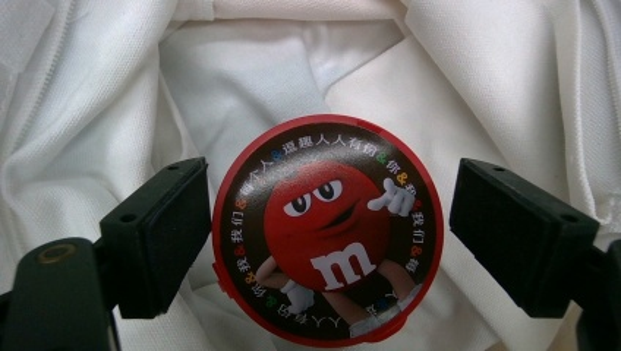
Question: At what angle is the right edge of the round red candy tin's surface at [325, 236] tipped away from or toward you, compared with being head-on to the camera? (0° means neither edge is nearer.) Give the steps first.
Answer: Normal (right, down, forward): x=0.01, y=-0.01, z=-1.00
Result: 4° away

